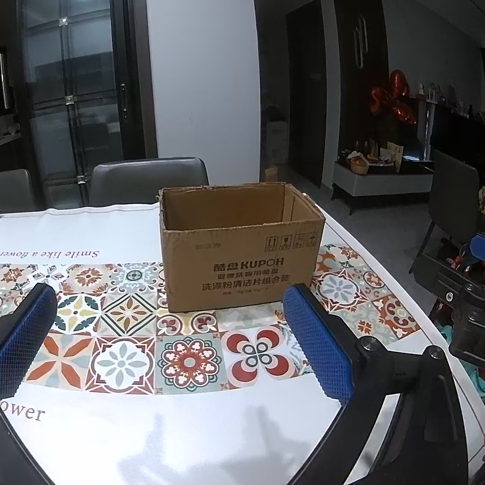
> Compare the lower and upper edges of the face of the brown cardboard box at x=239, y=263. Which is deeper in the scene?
Lower
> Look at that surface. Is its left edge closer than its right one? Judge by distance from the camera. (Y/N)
Y
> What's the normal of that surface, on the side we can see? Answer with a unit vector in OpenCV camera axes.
[0.24, 0.55, -0.80]
